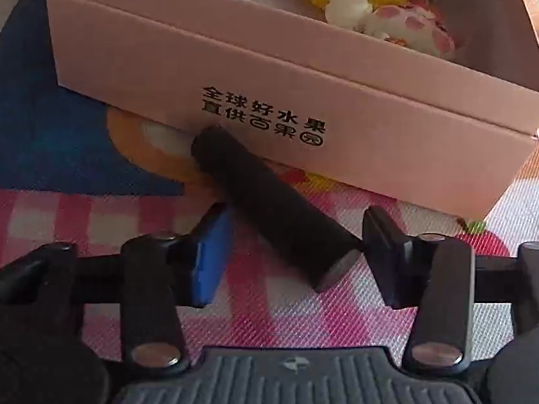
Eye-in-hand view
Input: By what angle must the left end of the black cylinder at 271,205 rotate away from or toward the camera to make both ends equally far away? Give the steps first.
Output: Ends: left 199,133; right 344,275
Axis, right to left (right, down, forward): [-0.61, -0.60, 0.51]
Result: turn it 32° toward the camera
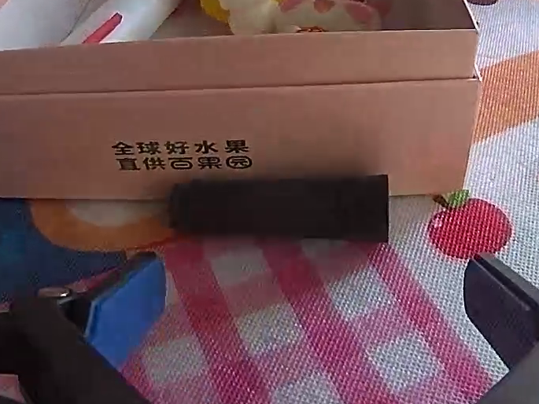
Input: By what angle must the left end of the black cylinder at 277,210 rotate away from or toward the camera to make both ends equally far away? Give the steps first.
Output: Ends: left 166,209; right 388,208
Axis, right to left (right, down, forward): [-0.99, 0.01, 0.16]
Result: turn it 9° toward the camera
